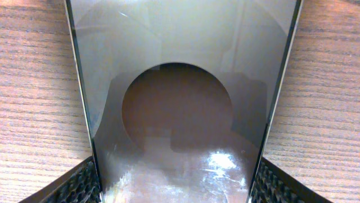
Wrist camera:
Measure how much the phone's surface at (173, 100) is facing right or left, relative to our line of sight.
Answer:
left by 2°
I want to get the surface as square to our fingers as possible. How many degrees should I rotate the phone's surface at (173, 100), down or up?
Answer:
turn it down by 8°
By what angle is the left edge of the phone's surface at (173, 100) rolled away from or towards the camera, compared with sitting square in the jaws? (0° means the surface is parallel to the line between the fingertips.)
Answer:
towards the camera by 1°
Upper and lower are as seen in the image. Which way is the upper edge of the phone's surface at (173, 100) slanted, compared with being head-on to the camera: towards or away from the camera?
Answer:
towards the camera
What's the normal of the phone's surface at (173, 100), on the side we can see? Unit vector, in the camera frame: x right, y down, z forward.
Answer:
x=0.00, y=0.31, z=-0.95
